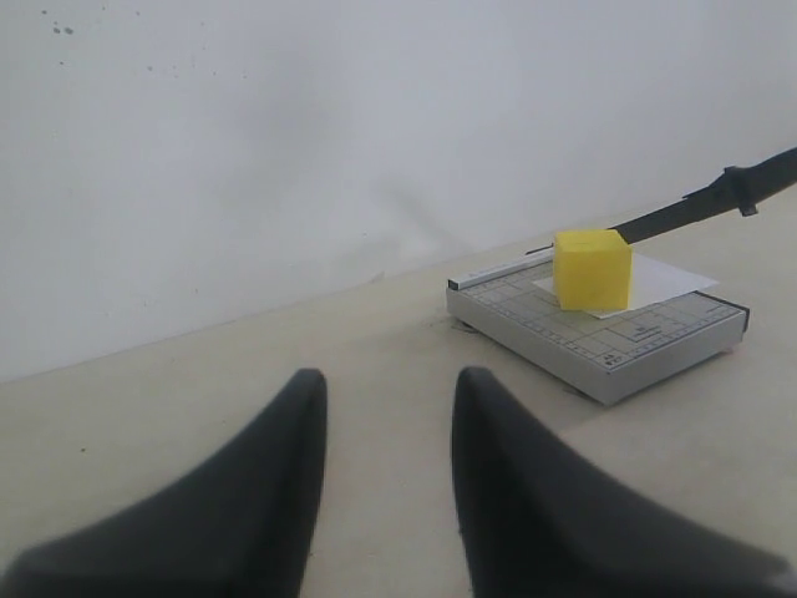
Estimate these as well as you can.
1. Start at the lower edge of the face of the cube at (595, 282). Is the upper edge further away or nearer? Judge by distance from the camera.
nearer
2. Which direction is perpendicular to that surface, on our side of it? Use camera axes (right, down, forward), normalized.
x=-0.12, y=0.42, z=-0.90
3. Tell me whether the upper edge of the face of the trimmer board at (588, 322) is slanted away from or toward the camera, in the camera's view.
away
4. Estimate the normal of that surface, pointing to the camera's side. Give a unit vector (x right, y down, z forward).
x=-0.08, y=-0.90, z=-0.43
